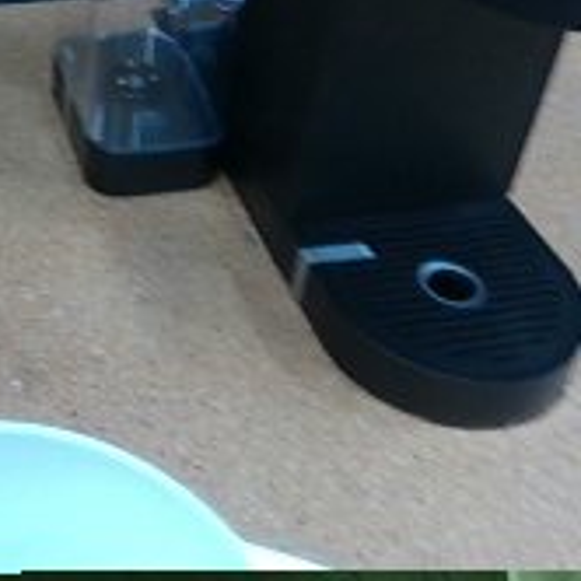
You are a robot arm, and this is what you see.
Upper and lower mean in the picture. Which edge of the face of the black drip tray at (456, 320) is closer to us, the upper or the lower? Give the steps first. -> Normal (right, down, forward): x=0.17, y=-0.70, z=-0.69
Result: lower
